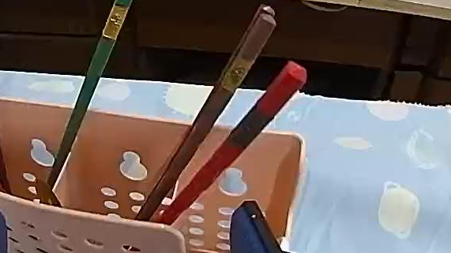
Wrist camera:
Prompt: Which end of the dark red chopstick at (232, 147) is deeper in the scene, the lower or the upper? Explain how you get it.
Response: Ends: upper (301, 66); lower (160, 225)
Axis, lower to upper (right, down, forward): (0.47, -0.58, -0.67)
Result: the lower end

